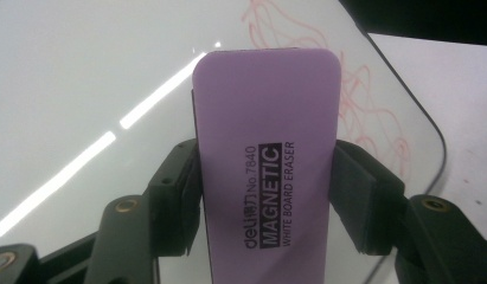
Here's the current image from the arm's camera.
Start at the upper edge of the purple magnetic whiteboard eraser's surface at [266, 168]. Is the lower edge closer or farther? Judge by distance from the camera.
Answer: Farther
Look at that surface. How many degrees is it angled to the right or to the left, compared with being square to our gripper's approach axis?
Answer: 2 deg right
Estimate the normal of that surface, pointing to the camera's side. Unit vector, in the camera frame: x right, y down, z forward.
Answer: [0.04, 0.17, -0.98]
